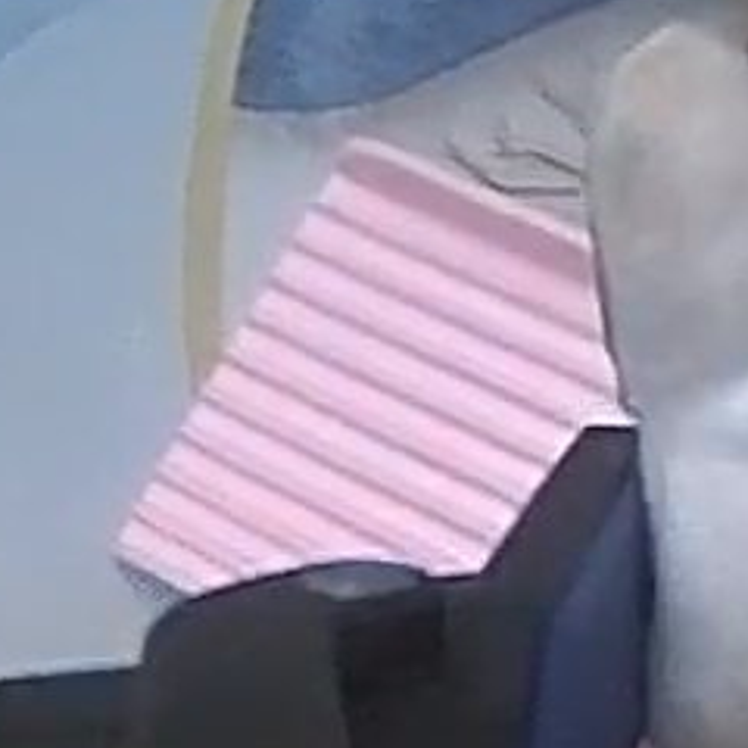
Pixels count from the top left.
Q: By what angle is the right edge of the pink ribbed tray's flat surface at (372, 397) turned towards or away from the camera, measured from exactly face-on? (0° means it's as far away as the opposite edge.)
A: 19° towards.
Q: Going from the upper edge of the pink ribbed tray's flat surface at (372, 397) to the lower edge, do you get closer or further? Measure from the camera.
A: Closer.
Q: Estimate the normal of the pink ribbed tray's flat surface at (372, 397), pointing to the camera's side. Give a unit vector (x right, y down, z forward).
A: x=-0.30, y=-0.38, z=-0.88
